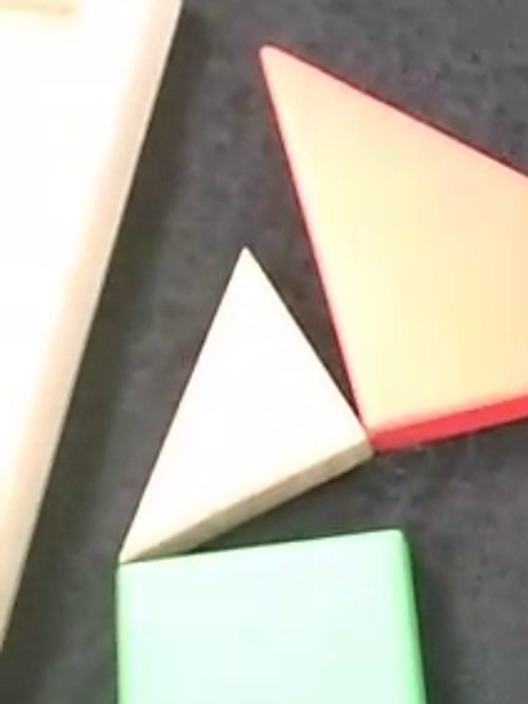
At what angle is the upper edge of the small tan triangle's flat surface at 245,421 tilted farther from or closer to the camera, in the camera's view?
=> 23° farther
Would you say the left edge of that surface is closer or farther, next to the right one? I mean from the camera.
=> farther
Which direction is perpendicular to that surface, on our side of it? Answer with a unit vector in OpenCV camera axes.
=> x=-0.17, y=-0.44, z=-0.88
